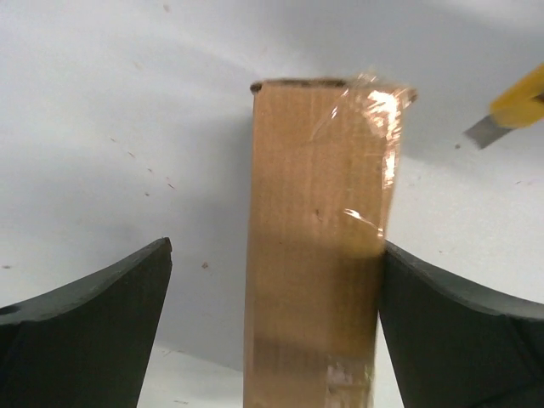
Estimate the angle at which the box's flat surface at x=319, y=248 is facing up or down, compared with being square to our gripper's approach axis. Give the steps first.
Normal (right, down, forward): (-0.01, 0.12, -0.99)
Fingers: (0.00, -0.76, 0.65)
Result: 43° up
